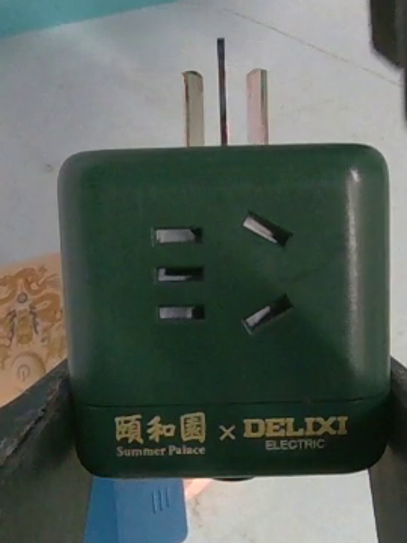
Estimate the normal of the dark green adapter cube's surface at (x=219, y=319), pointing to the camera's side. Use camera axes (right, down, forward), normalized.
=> [-0.07, 0.11, -0.99]
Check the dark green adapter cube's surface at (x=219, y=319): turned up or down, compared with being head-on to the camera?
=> Down
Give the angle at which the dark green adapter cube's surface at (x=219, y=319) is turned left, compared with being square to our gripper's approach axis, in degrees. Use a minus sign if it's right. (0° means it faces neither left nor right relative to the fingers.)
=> 1
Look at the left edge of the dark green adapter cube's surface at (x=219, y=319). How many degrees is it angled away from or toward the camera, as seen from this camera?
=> Away by 3 degrees
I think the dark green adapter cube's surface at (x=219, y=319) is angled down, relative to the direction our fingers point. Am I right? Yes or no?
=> No
